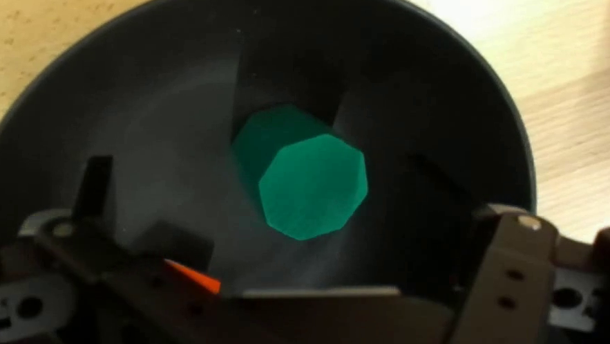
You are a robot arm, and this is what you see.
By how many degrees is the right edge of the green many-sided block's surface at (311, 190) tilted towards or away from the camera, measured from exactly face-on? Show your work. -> Normal (right, down, forward): (0.33, 0.40, -0.85)
Result: Away by 22°
